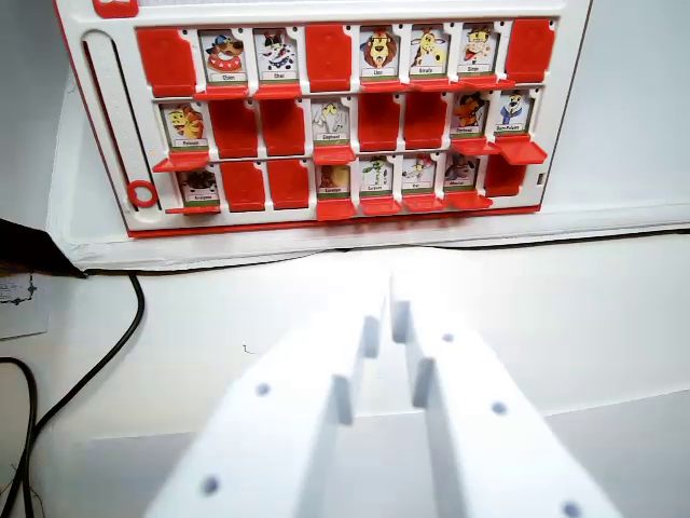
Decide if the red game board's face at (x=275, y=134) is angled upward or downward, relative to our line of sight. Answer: Down.
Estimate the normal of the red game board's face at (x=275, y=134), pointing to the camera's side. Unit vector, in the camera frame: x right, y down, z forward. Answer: [0.09, 0.53, -0.84]
